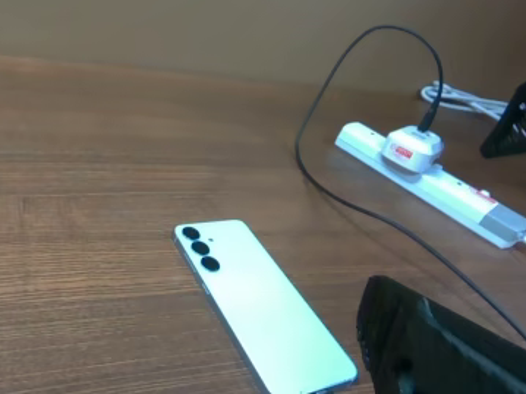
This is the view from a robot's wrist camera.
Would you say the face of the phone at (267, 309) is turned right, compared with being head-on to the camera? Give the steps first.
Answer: Normal (right, down, forward): (0.35, -0.77, -0.53)
Result: yes
